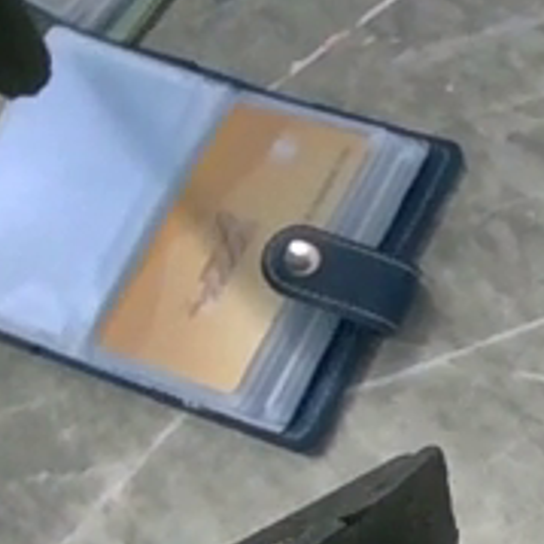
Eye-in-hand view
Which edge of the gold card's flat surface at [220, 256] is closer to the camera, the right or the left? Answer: Right.
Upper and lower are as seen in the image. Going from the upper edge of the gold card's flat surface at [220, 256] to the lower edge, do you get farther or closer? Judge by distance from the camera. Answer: Closer.
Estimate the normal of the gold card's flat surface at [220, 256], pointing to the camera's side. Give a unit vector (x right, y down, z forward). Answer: (-0.54, -0.42, -0.73)
